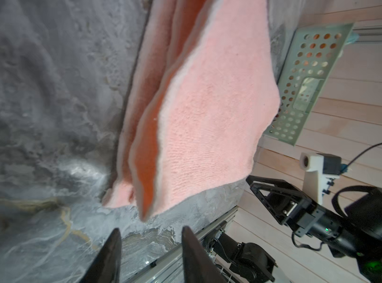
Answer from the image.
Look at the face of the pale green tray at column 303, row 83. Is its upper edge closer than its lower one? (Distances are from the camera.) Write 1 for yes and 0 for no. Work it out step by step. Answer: Normal (right, down, forward): [-0.66, 0.37, -0.66]
Result: 1
